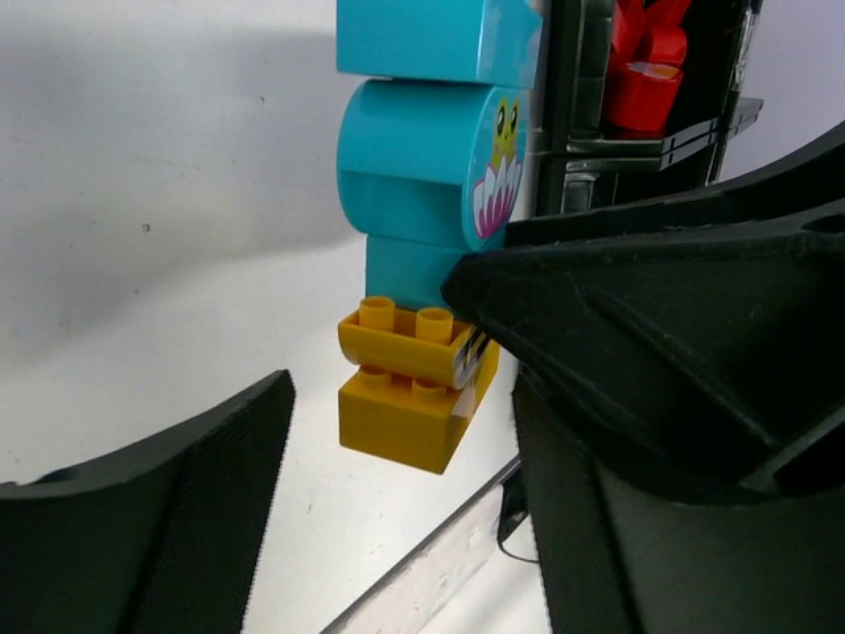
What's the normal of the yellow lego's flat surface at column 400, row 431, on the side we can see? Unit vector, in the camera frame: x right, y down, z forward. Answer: [-0.34, 0.40, -0.85]
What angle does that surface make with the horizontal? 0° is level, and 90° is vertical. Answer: 69 deg
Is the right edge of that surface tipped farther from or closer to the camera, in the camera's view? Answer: Closer
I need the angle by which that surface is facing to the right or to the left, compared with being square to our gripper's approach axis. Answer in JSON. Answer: {"direction": "left", "degrees": 21}
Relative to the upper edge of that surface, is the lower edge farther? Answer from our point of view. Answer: Yes
